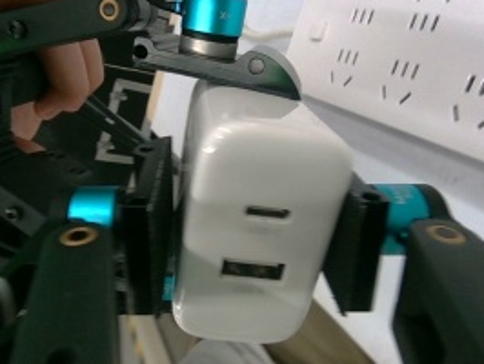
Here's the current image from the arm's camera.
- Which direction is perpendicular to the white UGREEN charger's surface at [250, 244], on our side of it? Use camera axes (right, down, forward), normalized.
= (0.08, 0.44, -0.89)
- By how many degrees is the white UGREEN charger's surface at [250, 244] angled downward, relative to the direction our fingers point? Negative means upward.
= 3
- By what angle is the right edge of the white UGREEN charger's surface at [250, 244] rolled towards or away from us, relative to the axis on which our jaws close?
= 2 deg towards
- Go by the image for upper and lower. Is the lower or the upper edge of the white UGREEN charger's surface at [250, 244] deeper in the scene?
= Lower
